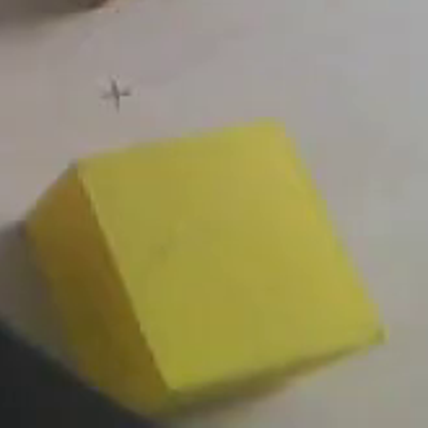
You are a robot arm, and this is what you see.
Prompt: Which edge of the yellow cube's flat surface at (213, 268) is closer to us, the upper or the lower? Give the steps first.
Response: Normal (right, down, forward): [0.34, -0.33, -0.88]
Result: Lower.

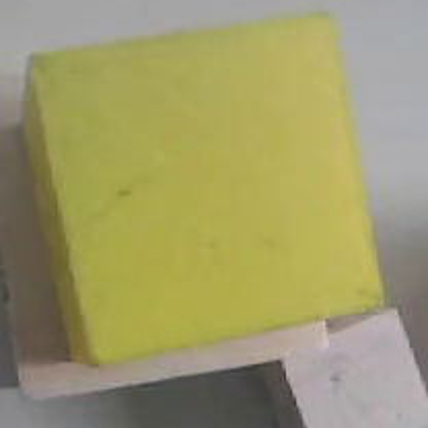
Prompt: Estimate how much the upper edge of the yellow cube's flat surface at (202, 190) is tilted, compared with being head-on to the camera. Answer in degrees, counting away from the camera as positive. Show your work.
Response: Normal (right, down, forward): [0.18, -0.10, -0.98]
Result: 7

